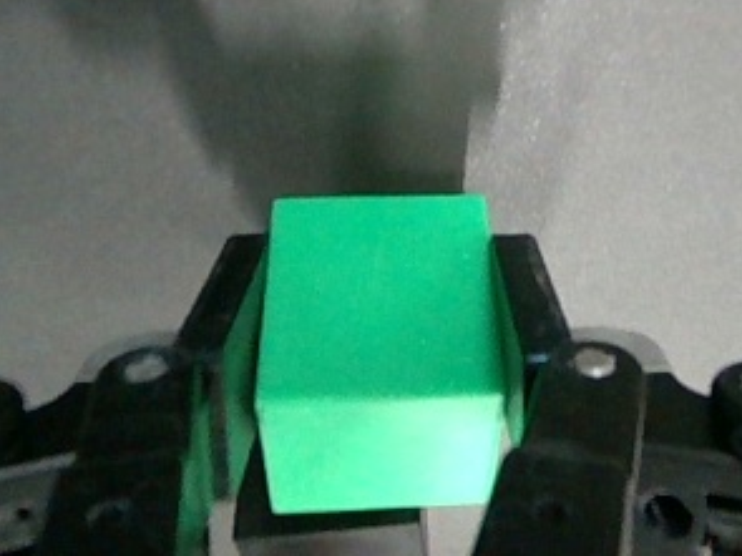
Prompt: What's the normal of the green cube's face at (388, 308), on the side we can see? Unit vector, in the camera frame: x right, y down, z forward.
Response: [-0.01, -0.55, -0.83]

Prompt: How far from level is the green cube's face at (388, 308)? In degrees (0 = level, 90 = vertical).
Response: 86 deg

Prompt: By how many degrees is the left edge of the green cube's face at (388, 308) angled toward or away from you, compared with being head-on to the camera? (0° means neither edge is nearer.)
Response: 0 deg

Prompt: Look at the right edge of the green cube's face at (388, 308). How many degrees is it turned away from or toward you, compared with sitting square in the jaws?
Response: 4 deg away from me

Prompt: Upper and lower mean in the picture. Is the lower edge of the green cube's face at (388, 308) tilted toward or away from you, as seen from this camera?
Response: toward me

